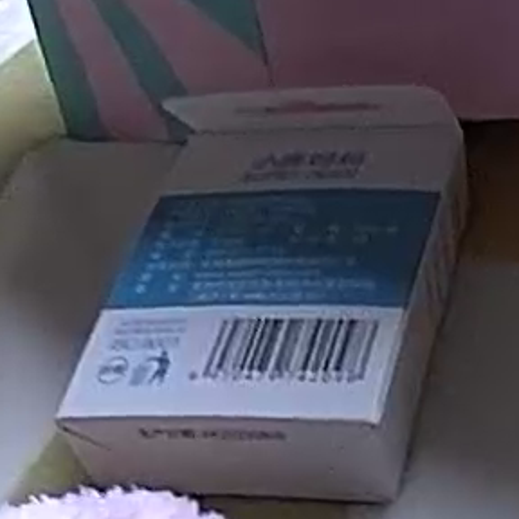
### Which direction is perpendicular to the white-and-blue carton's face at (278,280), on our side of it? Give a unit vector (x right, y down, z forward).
x=-0.28, y=-0.71, z=-0.64

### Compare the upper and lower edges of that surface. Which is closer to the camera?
The lower edge

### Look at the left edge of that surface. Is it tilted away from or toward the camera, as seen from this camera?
Away from the camera

